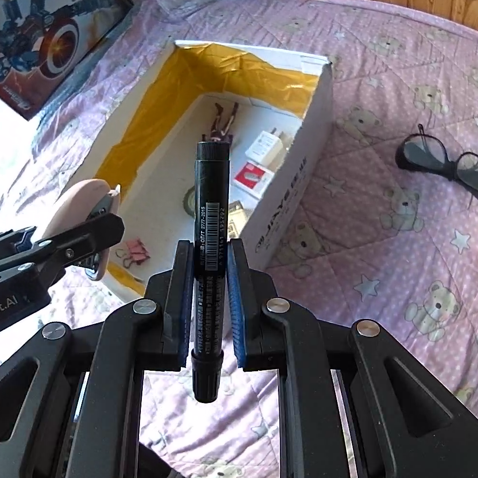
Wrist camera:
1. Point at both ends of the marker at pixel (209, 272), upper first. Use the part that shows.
(211, 140) and (207, 402)
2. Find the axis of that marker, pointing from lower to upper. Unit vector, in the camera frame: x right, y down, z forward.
[0.02, -0.99, -0.16]
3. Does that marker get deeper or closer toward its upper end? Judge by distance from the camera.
closer
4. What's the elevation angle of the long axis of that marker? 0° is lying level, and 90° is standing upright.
25 degrees
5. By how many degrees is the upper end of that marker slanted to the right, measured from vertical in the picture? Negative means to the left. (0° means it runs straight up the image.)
1
